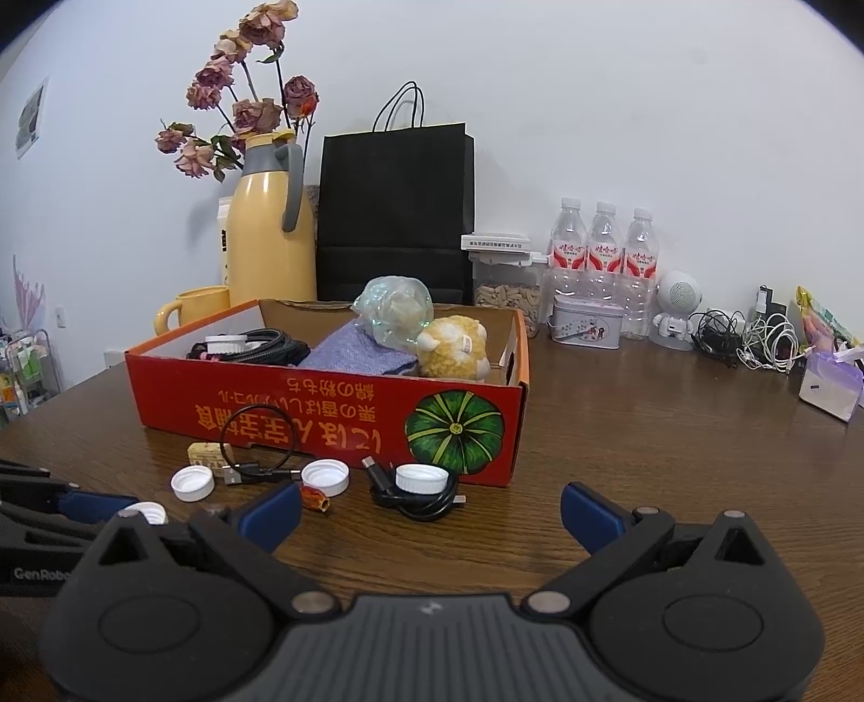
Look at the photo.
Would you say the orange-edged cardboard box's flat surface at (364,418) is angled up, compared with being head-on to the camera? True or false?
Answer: False.
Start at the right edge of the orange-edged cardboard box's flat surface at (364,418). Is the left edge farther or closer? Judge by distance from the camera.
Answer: Farther.
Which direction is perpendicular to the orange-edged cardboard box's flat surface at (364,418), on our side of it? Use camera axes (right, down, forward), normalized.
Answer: (-0.18, 0.33, -0.92)
